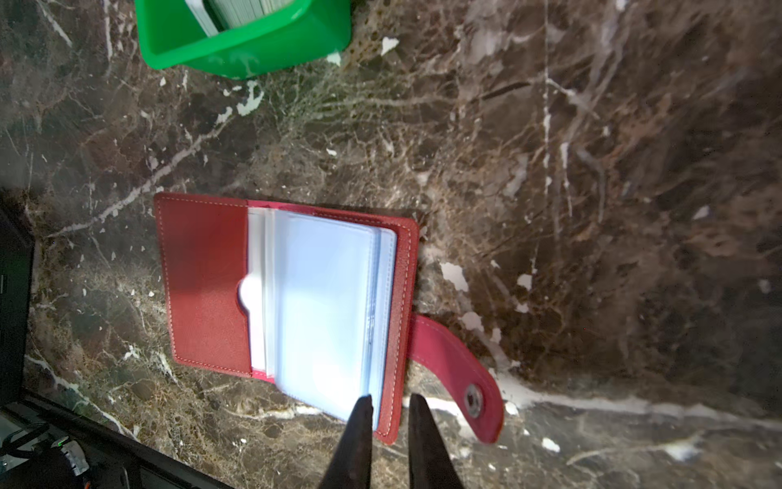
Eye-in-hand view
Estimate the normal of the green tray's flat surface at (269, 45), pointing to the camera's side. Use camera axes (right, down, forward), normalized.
x=0.12, y=0.95, z=0.30
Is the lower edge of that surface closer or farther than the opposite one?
Farther
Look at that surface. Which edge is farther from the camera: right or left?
The right edge
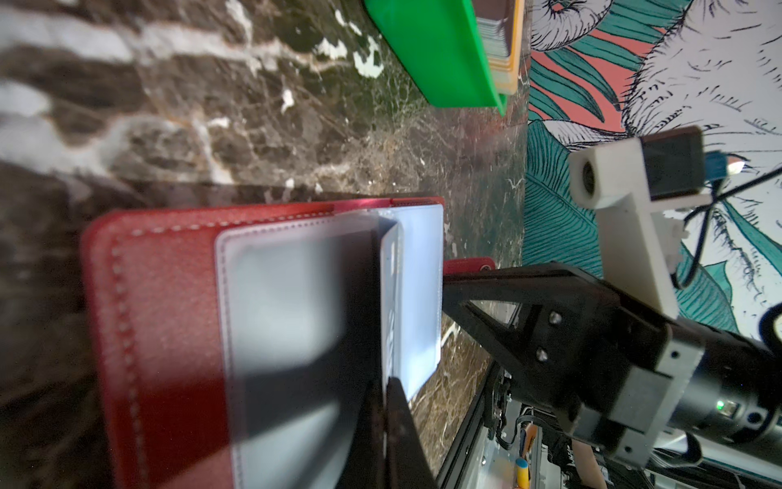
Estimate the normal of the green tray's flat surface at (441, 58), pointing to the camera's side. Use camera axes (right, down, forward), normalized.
x=-0.30, y=0.95, z=0.04
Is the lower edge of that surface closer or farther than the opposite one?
Farther
